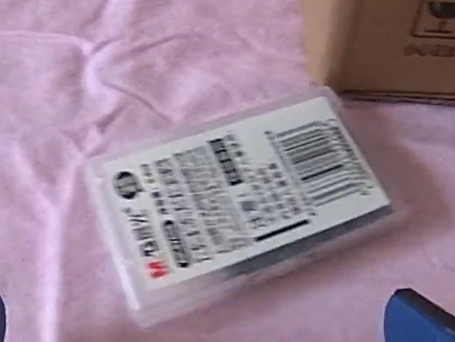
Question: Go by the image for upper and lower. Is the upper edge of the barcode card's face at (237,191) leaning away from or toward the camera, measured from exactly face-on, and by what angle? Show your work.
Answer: Normal (right, down, forward): (-0.08, -0.53, -0.85)
Result: Away from the camera by 30°

